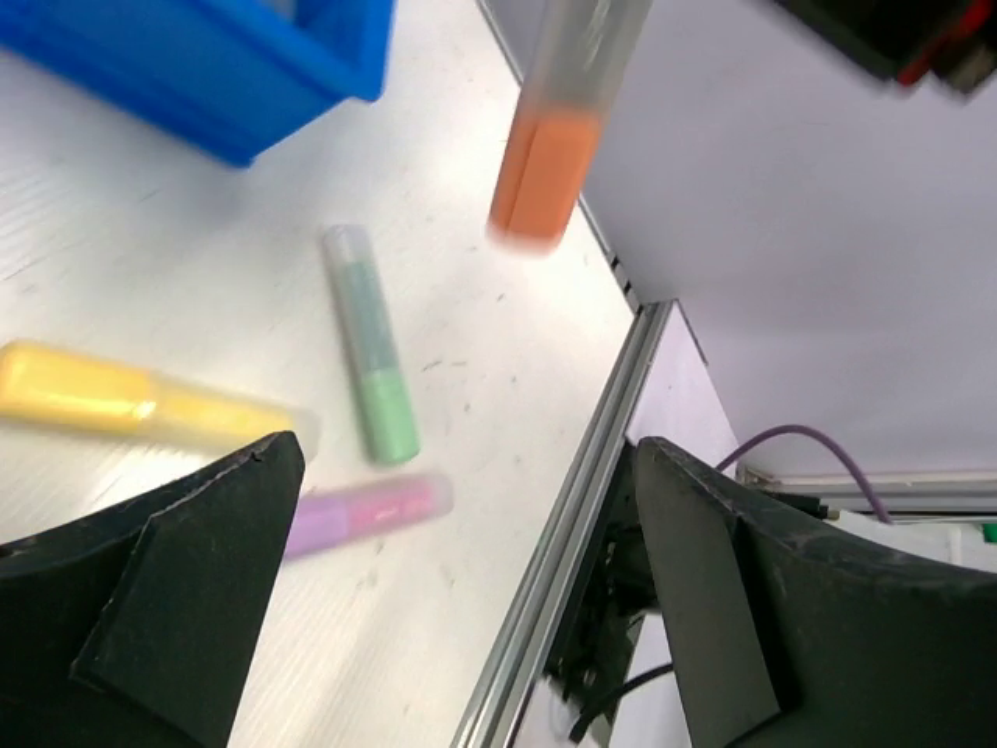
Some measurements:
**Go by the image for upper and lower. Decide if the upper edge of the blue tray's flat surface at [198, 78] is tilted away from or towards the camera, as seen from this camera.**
Towards

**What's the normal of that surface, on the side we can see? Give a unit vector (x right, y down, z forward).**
x=-0.07, y=0.97, z=-0.23

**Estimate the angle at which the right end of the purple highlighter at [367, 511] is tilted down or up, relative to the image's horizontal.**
Up by 15°

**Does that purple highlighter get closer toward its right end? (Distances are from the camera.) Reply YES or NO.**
NO

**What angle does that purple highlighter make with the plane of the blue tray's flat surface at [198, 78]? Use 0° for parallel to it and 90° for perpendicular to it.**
14°

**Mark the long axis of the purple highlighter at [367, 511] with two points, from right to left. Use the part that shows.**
[451, 488] and [279, 534]

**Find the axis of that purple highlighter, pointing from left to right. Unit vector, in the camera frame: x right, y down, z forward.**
x=0.56, y=-0.02, z=0.83

